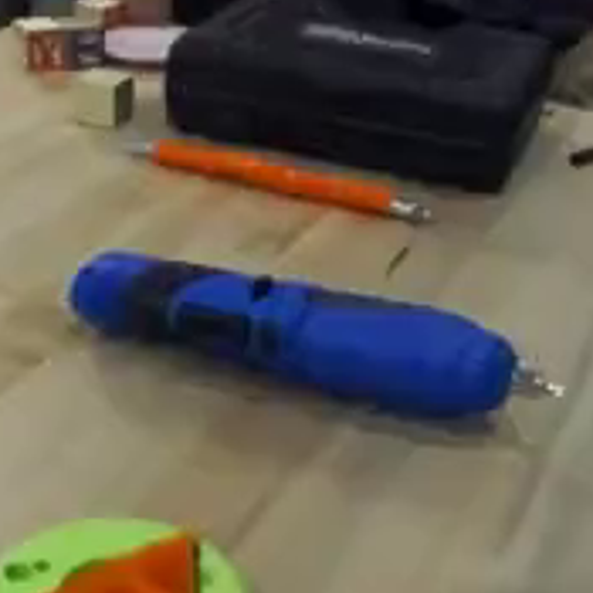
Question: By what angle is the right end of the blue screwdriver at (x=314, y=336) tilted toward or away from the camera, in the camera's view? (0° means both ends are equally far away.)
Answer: Toward by 15°

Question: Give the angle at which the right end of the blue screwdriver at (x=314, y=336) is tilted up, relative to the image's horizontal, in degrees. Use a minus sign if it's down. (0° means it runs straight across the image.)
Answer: -13

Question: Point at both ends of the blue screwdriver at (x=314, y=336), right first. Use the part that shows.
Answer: (x=561, y=392) and (x=73, y=281)

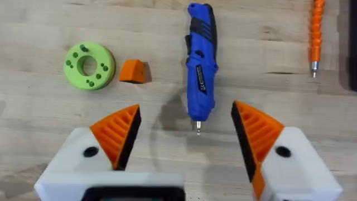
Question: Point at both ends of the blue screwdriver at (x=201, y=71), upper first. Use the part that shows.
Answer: (x=203, y=2) and (x=198, y=134)

